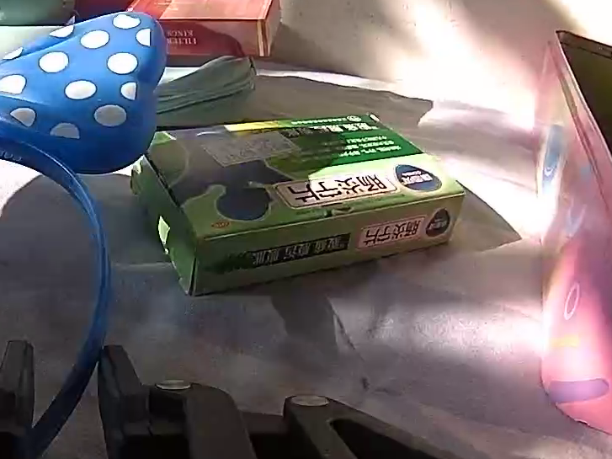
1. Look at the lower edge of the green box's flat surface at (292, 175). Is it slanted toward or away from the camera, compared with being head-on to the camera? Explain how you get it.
Normal (right, down, forward): x=0.17, y=-0.80, z=-0.57
Result: Toward.
